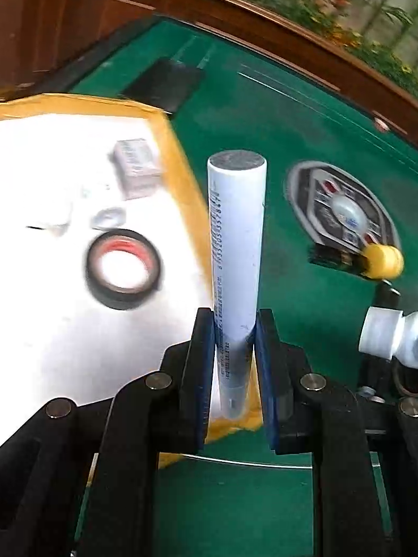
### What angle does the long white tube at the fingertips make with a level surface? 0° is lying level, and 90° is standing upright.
57 degrees

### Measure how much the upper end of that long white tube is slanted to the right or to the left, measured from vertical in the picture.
0 degrees

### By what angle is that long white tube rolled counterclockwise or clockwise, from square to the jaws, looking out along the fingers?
CCW by 1 degree

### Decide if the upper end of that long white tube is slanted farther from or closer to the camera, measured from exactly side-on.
closer

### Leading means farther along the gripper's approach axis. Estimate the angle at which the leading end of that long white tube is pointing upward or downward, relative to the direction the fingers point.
down by 75 degrees

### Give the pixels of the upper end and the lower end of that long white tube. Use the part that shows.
x=233, y=150 and x=234, y=419

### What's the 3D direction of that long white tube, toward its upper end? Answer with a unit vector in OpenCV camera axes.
[-0.05, -0.78, -0.62]

